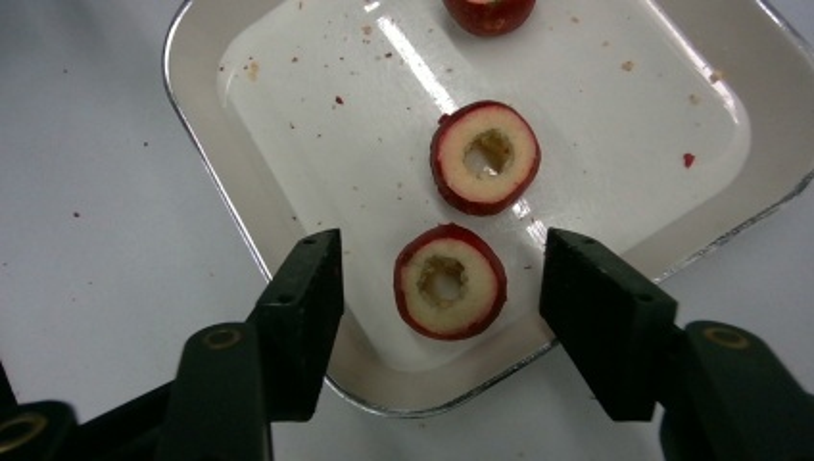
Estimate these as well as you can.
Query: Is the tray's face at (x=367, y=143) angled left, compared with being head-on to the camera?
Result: yes
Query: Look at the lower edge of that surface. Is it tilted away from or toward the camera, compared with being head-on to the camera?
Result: toward
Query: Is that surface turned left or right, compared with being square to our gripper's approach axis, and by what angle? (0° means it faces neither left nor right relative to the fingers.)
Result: 11 deg left
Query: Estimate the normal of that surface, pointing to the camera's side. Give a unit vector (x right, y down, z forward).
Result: [-0.16, -0.11, -0.98]
